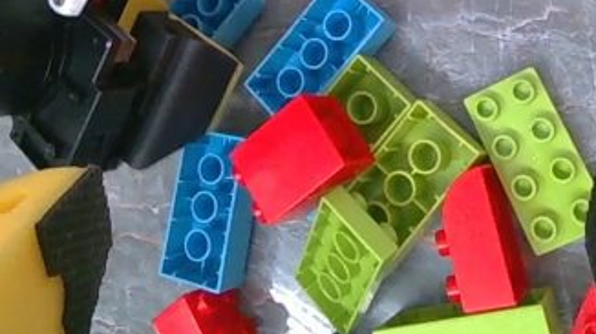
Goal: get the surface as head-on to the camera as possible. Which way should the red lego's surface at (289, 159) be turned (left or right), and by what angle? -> Turn it right by 27 degrees
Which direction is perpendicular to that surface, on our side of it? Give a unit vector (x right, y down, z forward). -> (-0.44, 0.04, -0.90)
